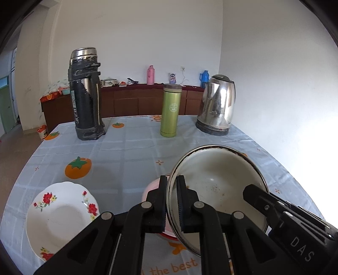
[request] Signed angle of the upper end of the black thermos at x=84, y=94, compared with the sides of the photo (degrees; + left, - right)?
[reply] 4
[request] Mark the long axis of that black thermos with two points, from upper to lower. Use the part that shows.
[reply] x=84, y=47 and x=91, y=141
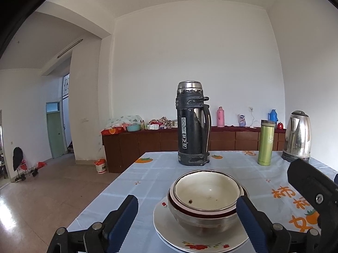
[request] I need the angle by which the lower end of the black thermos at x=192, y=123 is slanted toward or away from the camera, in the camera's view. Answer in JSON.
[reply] {"direction": "away", "degrees": 3}
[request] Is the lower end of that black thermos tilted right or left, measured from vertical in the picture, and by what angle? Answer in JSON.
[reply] {"direction": "right", "degrees": 5}
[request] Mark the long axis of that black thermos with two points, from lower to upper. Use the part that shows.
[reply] x=195, y=166 and x=188, y=80
